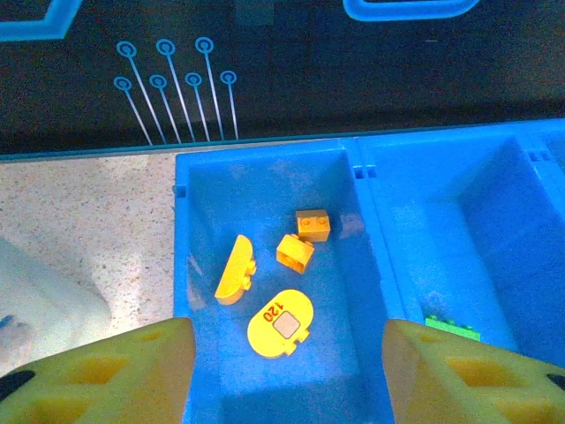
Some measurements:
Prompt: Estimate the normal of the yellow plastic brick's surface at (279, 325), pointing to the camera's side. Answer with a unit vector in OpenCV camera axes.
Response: x=-0.01, y=-0.46, z=-0.89

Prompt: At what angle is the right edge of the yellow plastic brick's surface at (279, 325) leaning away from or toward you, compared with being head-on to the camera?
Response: toward me by 1 degree

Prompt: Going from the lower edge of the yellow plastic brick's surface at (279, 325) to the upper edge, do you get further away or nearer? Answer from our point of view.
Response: further away

